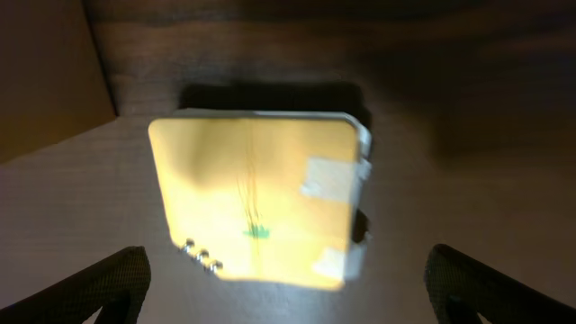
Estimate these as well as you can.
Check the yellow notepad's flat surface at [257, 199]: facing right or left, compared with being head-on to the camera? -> Left.
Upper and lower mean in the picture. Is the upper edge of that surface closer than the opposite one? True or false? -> True.
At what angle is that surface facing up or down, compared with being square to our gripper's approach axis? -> 3 degrees up.
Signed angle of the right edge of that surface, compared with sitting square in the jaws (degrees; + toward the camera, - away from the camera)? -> 6
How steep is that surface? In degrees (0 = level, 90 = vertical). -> 1 degree.
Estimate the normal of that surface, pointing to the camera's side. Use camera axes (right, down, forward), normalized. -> x=-0.10, y=0.37, z=-0.92
